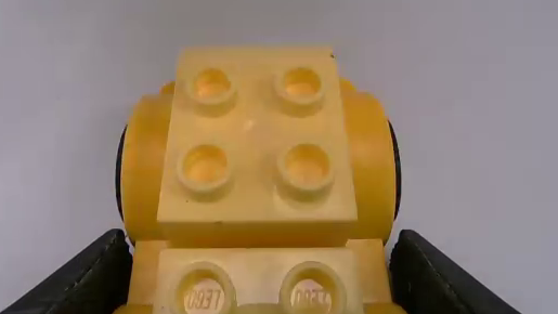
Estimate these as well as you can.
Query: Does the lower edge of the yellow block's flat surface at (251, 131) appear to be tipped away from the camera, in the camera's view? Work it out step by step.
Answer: Normal (right, down, forward): x=0.03, y=-0.43, z=-0.90
Result: no
